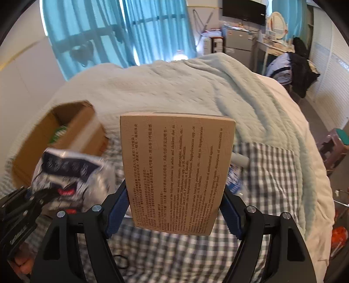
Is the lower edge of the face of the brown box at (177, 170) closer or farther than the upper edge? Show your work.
Normal (right, down, forward): x=-0.13, y=0.25, z=-0.96
Result: Farther.
